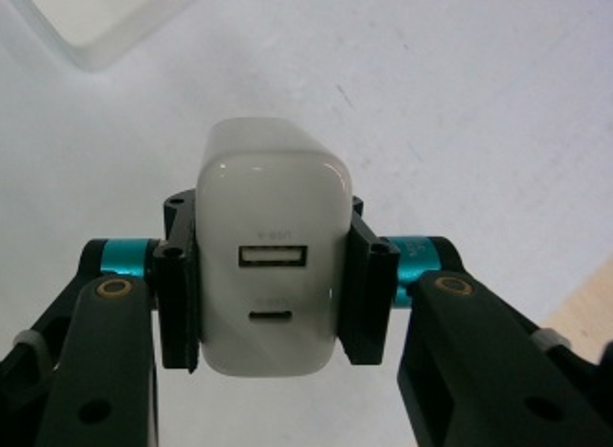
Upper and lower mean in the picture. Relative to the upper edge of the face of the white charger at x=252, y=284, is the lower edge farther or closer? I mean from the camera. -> Farther
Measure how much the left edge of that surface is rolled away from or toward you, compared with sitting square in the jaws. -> 0°
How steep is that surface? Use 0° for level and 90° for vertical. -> 20°
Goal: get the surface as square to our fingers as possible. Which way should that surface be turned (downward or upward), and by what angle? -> Turn it upward by 1°
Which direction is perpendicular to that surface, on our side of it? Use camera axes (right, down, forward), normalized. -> [0.20, 0.31, -0.93]
